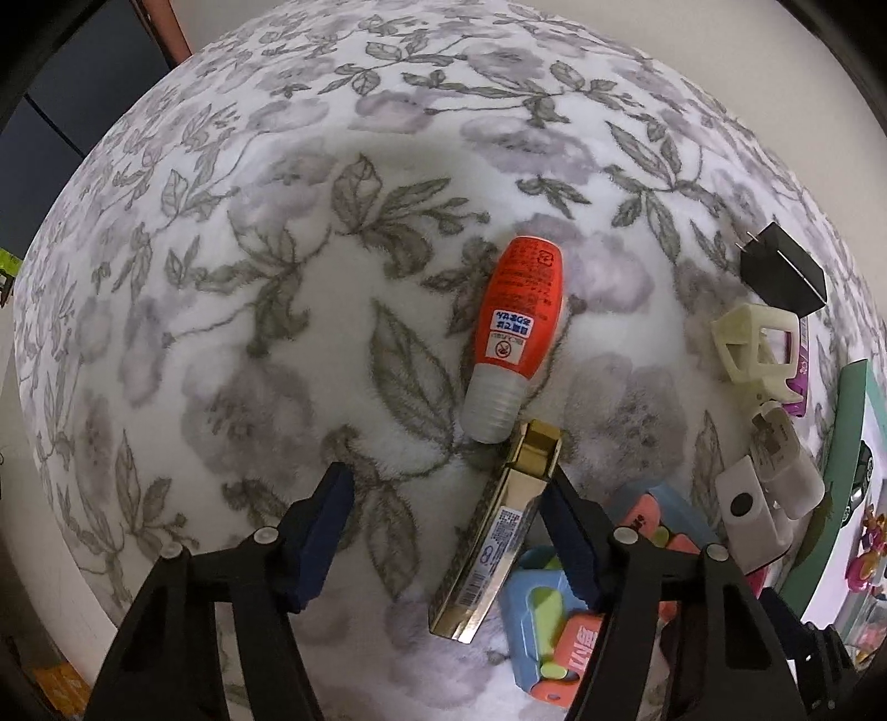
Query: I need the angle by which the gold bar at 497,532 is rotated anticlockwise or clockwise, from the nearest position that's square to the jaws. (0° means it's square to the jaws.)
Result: clockwise by 26 degrees
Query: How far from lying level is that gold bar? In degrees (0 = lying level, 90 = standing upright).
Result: 0 degrees
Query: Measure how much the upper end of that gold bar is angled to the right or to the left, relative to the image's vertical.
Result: right by 26 degrees
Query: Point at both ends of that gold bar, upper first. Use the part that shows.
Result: 545,423 and 441,637
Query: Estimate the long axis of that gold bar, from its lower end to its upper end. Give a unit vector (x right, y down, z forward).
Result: x=0.40, y=-0.89, z=0.20
